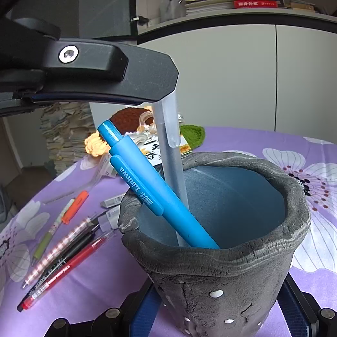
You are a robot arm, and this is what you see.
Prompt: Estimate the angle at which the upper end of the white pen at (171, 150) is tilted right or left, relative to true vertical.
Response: right by 3°

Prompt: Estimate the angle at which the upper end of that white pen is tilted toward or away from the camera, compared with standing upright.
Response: away from the camera by 6°

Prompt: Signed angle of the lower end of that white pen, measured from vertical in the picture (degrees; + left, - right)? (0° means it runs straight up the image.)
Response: -8

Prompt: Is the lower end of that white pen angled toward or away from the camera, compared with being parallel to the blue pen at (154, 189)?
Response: away from the camera

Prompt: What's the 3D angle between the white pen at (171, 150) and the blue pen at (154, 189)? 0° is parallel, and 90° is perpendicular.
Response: 30°

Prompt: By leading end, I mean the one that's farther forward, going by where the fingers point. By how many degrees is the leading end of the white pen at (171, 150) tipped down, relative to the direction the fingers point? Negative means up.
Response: 68

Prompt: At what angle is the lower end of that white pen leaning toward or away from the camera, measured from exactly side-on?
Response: away from the camera by 16°

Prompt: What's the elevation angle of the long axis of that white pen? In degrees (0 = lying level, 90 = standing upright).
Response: 83°

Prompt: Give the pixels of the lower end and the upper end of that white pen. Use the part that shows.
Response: (180, 208) and (165, 92)

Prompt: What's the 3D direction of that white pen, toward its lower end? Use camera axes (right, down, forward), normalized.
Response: x=0.16, y=0.93, z=0.34

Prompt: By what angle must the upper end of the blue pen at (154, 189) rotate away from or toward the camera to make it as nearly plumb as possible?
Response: turn it toward the camera by 19°

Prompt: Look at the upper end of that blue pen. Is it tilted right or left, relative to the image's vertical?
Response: left

